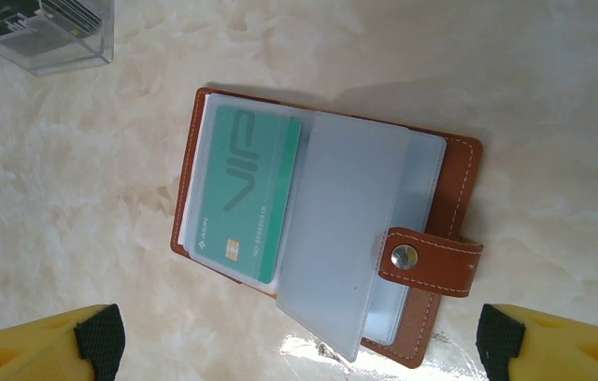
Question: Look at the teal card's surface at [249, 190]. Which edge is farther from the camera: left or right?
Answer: left

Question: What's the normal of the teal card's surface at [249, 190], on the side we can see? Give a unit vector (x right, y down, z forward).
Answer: (-0.51, 0.05, -0.86)

